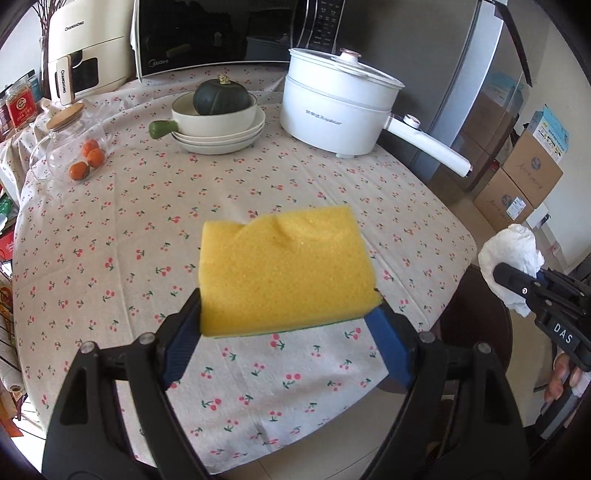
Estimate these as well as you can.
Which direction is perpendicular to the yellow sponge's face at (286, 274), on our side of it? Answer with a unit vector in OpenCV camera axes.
[0.08, -0.54, -0.84]
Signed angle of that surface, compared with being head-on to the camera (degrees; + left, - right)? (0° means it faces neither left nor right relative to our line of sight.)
-3
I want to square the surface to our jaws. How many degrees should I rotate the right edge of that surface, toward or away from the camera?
turn it toward the camera by 1°
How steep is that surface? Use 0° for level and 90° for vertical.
7°
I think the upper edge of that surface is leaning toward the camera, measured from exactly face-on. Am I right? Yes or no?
no
